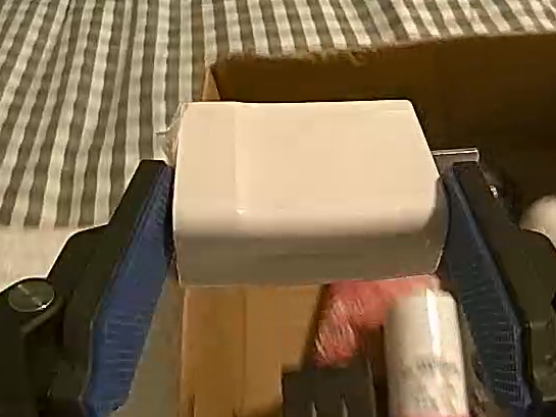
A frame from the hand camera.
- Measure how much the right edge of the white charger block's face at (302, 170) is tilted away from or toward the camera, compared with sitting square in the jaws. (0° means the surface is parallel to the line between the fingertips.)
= Away by 2 deg
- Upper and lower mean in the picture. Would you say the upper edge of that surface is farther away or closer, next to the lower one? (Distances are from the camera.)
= Farther away
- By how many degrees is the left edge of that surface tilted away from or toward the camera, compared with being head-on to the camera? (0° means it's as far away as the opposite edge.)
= Toward by 3 deg
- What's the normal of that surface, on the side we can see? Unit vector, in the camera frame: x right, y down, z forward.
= x=0.02, y=-0.59, z=-0.81
